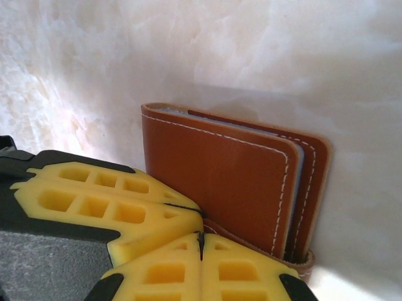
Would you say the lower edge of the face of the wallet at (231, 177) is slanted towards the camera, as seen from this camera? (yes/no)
no

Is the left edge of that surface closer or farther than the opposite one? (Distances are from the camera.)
farther

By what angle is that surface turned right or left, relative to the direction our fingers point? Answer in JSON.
{"direction": "left", "degrees": 42}

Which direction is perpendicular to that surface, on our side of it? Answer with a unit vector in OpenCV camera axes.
[-0.66, 0.25, -0.71]

